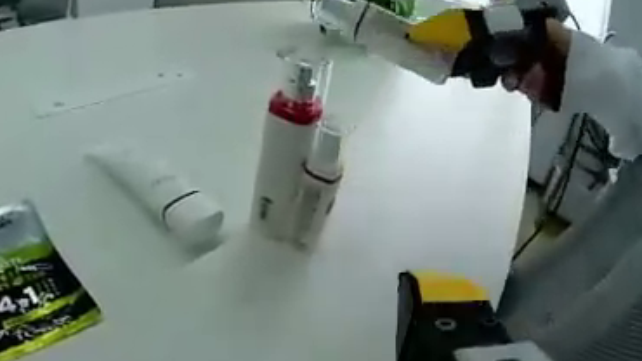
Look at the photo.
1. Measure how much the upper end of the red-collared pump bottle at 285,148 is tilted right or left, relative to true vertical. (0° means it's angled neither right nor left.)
1 degree right
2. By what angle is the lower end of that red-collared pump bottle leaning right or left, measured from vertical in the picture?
13 degrees left
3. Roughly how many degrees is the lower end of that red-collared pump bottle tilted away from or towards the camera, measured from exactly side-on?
28 degrees away
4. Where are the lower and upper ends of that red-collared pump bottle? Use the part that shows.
262,235 and 302,60
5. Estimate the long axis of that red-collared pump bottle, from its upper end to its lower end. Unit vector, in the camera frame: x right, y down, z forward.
(-0.25, 0.83, 0.50)
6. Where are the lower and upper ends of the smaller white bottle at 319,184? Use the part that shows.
302,247 and 334,120
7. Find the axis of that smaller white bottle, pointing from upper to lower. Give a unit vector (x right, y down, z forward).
(-0.20, 0.82, 0.54)
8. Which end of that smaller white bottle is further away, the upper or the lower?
lower
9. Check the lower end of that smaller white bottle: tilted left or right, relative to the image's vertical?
left
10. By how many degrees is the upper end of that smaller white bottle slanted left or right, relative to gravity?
2 degrees left
